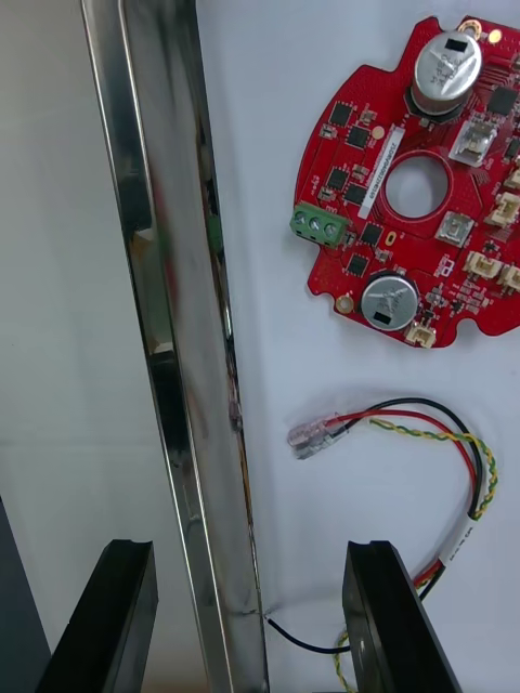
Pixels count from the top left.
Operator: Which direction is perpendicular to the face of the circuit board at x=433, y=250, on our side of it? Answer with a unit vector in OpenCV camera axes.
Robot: [-0.28, 0.21, -0.94]
